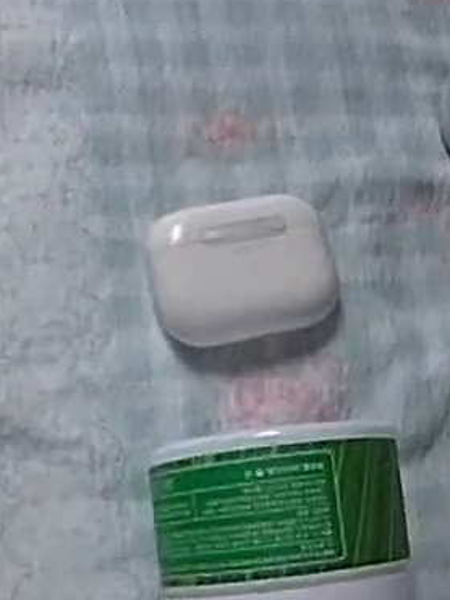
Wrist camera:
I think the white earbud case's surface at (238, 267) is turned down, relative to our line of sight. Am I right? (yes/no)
no
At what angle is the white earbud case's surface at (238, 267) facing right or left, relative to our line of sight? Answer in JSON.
{"direction": "right", "degrees": 13}
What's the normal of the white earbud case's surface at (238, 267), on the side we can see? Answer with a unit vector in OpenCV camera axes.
x=0.20, y=-0.29, z=-0.94
